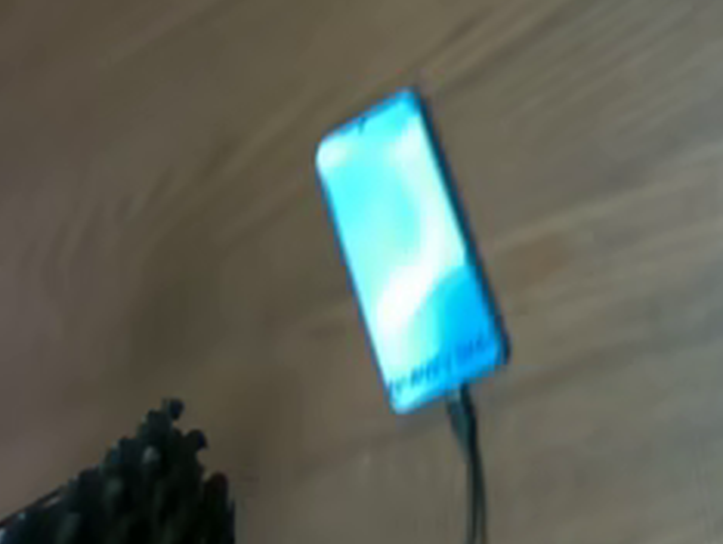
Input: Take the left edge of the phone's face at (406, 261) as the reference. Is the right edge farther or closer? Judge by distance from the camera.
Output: Closer
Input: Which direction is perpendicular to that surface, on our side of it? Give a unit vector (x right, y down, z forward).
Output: x=-0.65, y=-0.01, z=-0.76
